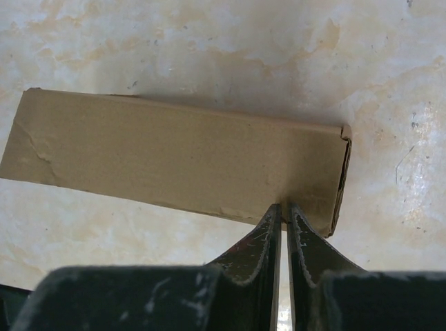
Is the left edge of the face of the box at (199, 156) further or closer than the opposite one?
Further

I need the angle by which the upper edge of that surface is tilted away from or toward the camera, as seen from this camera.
Toward by 3°

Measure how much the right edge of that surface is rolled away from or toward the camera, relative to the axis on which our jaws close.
Toward by 8°

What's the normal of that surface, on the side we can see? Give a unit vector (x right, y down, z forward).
x=-0.34, y=0.07, z=-0.94

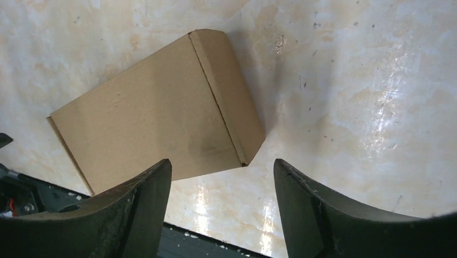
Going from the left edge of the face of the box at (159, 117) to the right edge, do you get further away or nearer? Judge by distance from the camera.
Nearer

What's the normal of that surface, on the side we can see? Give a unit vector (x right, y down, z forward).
x=-0.36, y=0.34, z=-0.87

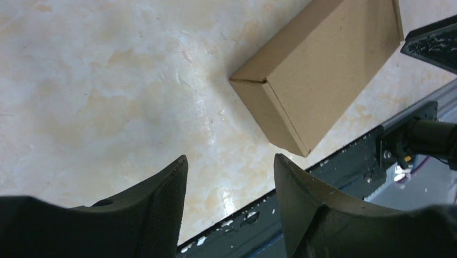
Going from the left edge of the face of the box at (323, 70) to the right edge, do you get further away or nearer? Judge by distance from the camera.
Further away

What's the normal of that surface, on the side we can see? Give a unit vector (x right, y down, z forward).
x=0.49, y=0.21, z=-0.85

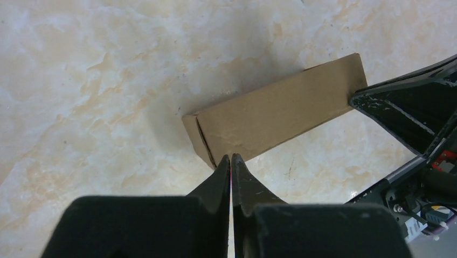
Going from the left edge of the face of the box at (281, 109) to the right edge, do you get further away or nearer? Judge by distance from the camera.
Further away

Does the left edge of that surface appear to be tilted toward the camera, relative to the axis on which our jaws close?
Yep

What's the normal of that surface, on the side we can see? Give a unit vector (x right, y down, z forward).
x=0.32, y=0.05, z=-0.95

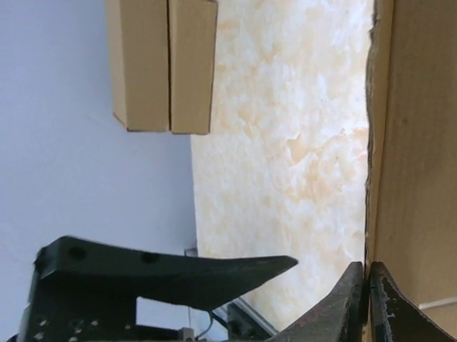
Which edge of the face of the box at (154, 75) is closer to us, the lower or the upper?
Upper

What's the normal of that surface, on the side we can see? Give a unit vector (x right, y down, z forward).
x=0.25, y=0.34, z=-0.90

